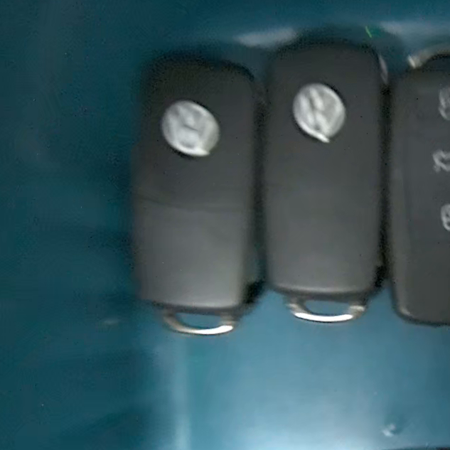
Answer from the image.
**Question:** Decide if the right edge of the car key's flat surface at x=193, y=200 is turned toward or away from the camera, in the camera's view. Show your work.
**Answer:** Normal (right, down, forward): [-0.41, -0.02, -0.91]
Result: toward

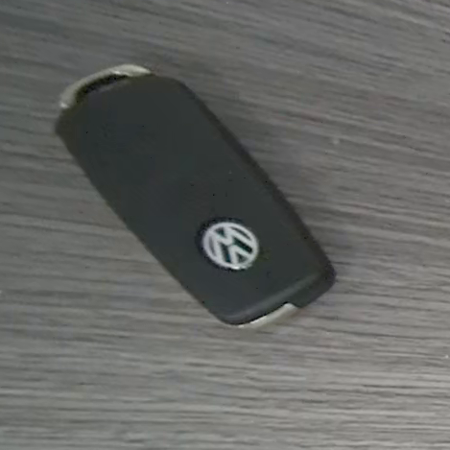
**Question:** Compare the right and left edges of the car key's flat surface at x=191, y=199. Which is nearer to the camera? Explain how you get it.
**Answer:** Normal (right, down, forward): [-0.32, -0.28, -0.90]
Result: right

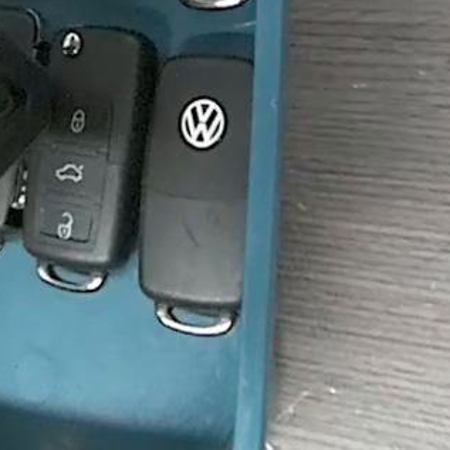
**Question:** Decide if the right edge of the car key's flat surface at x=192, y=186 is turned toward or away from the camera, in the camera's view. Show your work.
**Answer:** Normal (right, down, forward): [-0.39, -0.05, -0.92]
Result: toward

